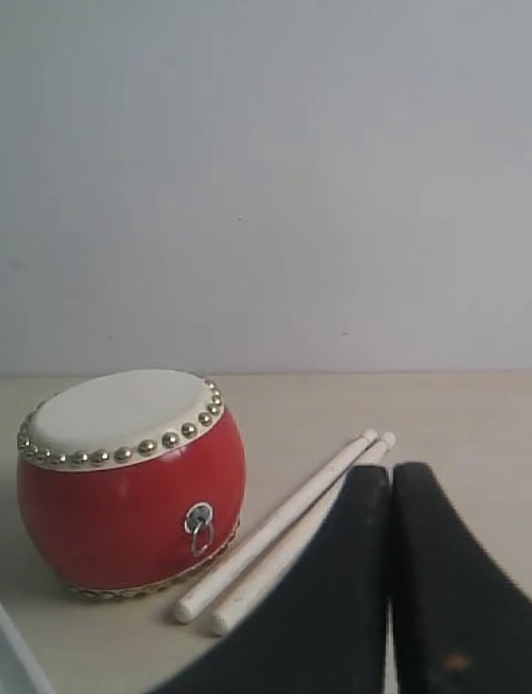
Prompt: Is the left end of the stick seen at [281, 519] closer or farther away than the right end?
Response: closer

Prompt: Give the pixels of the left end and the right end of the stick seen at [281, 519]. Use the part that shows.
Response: [177, 619] and [374, 431]

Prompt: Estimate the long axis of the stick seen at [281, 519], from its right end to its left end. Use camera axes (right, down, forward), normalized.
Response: x=-0.60, y=0.36, z=-0.71

